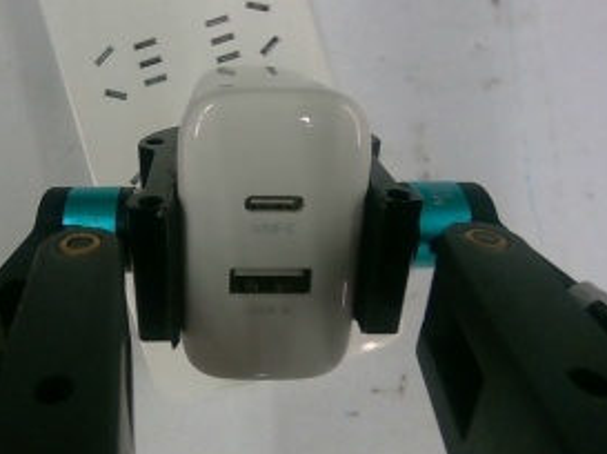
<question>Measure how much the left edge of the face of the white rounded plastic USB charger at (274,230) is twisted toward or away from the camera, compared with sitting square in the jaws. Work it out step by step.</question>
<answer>Normal (right, down, forward): (0.18, 0.31, -0.94)
Line between the fingertips: (0.98, 0.00, 0.19)
Result: 0°.</answer>
